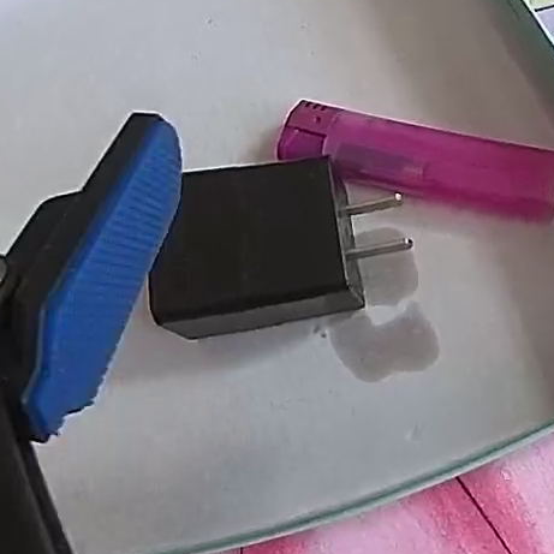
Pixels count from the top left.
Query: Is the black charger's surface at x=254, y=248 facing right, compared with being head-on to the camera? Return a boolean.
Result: False
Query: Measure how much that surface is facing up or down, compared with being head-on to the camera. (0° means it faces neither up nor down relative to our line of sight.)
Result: Up by 17 degrees
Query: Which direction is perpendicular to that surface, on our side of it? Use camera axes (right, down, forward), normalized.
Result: [-0.22, -0.24, -0.94]
